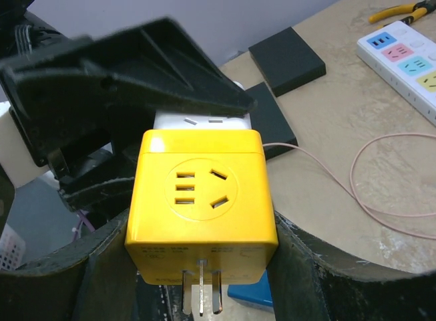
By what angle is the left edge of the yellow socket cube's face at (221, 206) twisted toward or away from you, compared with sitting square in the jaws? 0 degrees.
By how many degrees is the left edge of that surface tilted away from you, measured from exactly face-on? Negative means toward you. -3
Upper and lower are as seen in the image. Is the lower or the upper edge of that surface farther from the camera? Upper.
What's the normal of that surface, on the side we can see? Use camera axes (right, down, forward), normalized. (0.04, -0.62, -0.79)
